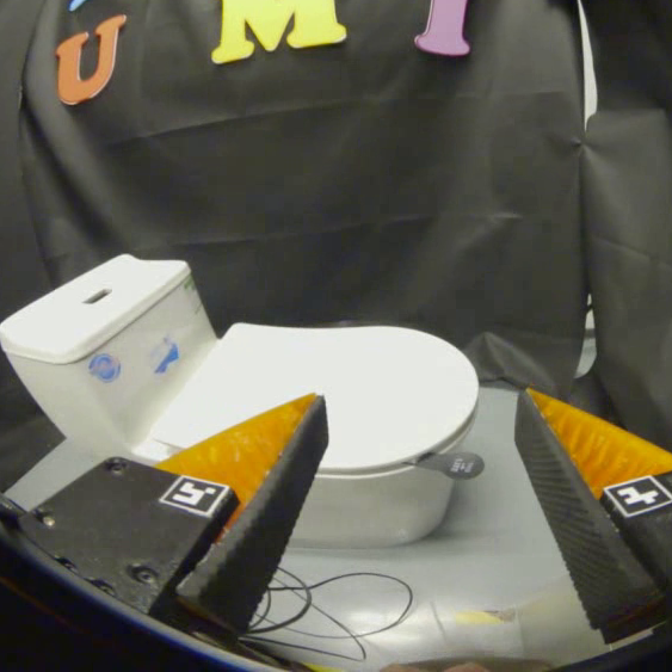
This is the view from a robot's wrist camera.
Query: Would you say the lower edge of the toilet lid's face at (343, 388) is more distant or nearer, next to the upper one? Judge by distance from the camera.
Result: nearer
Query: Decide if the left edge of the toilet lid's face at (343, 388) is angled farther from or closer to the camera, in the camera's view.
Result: farther
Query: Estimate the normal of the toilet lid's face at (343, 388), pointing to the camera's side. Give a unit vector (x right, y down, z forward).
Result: x=-0.17, y=-0.82, z=-0.54
